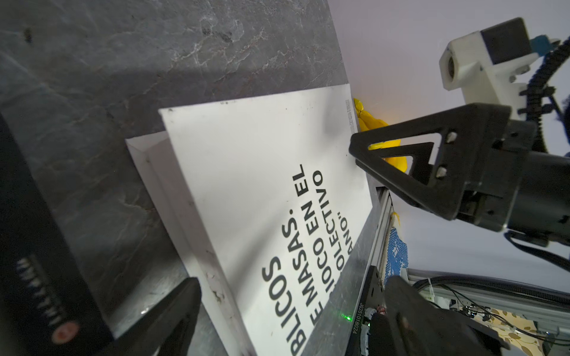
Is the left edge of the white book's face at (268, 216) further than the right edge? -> no
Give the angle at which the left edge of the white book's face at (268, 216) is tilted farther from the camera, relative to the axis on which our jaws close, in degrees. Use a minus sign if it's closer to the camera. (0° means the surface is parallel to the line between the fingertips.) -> -50
